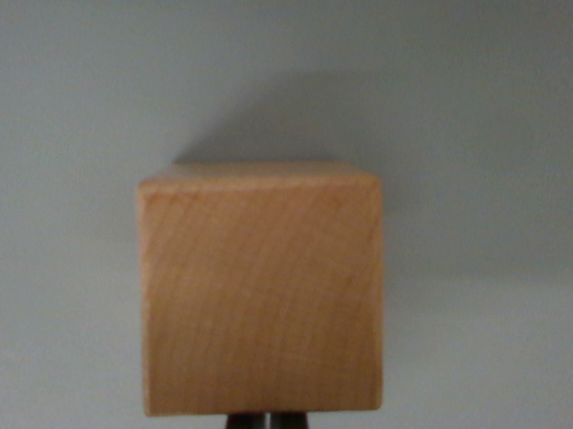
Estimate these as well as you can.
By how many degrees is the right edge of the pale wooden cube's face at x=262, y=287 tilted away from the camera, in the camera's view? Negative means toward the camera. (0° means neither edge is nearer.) 0
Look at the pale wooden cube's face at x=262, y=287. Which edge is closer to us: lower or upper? upper
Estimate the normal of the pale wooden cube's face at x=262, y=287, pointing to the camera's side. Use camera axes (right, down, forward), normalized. [0.04, 0.18, -0.98]
